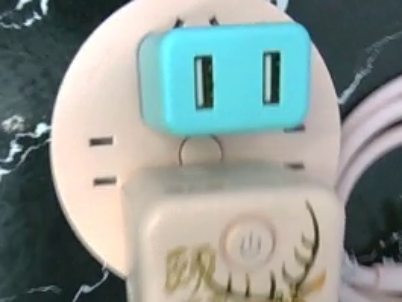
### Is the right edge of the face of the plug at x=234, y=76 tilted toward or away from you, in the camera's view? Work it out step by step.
Normal (right, down, forward): x=0.20, y=0.06, z=-0.98
Result: away from me

